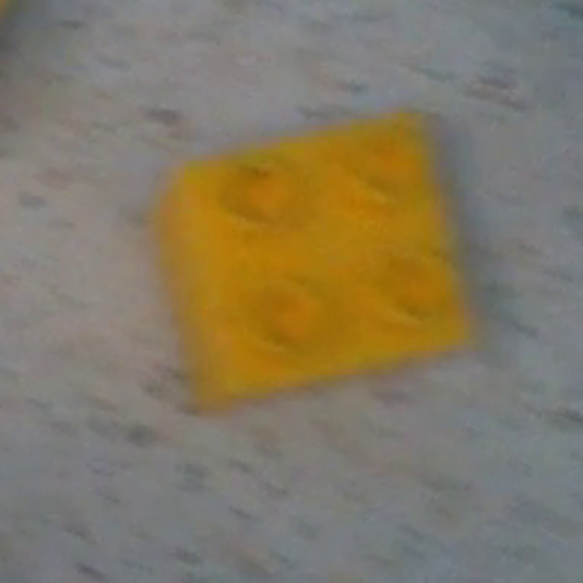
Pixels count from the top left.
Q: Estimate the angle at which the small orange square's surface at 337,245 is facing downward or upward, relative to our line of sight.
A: Upward by 16 degrees.
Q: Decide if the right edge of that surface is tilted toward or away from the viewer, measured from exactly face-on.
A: Away from the viewer.
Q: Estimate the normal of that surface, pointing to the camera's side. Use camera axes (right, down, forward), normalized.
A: (0.29, -0.24, -0.93)
